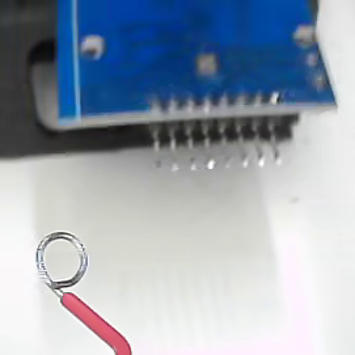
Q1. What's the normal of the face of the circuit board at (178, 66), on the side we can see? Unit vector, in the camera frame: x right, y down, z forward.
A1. x=0.01, y=-0.61, z=-0.79

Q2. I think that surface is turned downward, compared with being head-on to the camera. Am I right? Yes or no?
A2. No

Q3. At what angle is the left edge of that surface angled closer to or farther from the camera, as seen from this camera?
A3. Closer to the camera by 1°

